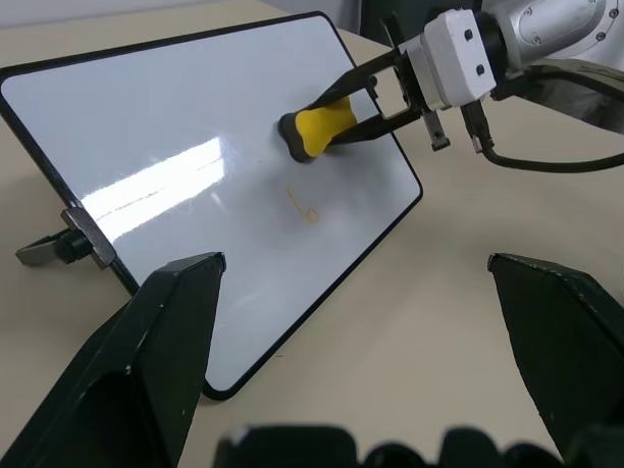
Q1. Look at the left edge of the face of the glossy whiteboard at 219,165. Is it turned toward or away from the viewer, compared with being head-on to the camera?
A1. toward

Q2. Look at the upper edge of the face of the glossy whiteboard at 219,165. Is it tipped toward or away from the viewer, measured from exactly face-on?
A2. away

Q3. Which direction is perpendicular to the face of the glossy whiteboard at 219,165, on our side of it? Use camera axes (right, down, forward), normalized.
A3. (0.60, -0.22, -0.77)

